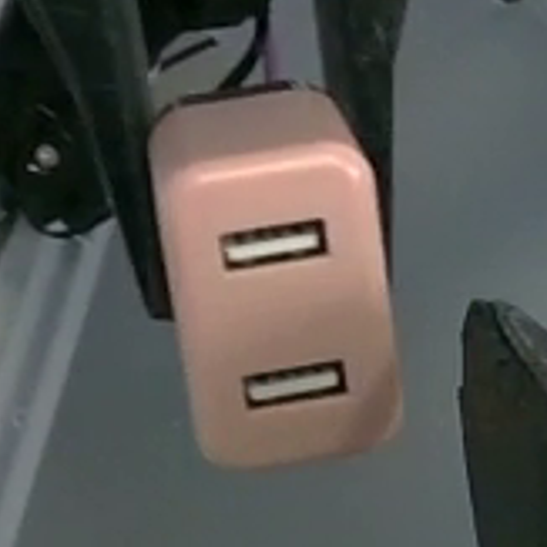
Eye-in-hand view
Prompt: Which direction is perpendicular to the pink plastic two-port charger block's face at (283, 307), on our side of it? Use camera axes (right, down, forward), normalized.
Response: x=0.07, y=0.28, z=-0.96

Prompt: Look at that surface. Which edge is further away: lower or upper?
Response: lower

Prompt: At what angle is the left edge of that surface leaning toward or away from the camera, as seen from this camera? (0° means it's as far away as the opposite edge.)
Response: 5 deg toward

